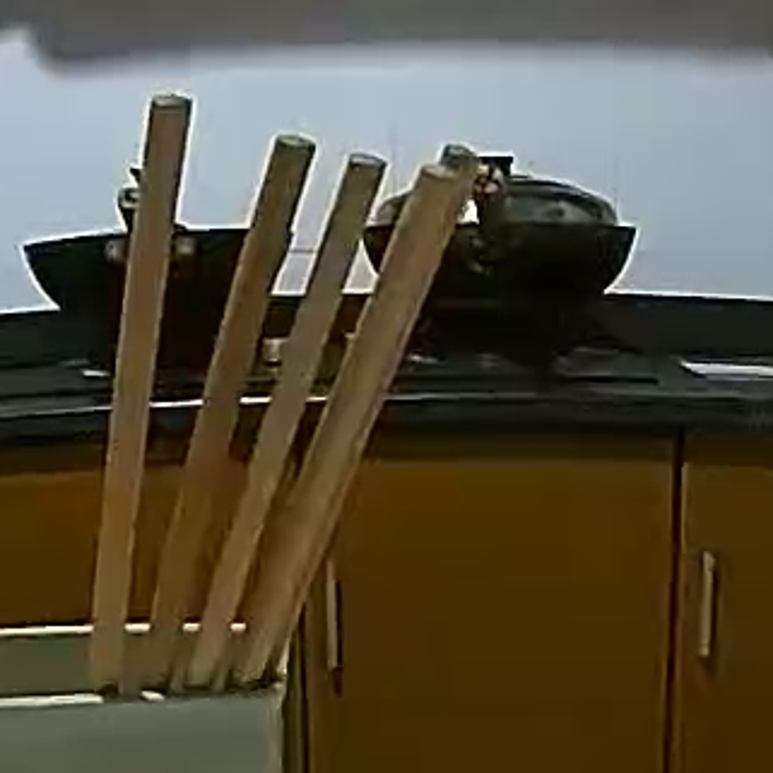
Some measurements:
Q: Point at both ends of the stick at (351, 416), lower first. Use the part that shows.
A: (250, 685) and (457, 152)
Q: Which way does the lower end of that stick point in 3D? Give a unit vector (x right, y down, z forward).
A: (-0.34, 0.87, 0.37)
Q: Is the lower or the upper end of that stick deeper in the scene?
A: the lower end
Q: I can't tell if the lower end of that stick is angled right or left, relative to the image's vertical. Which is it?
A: left
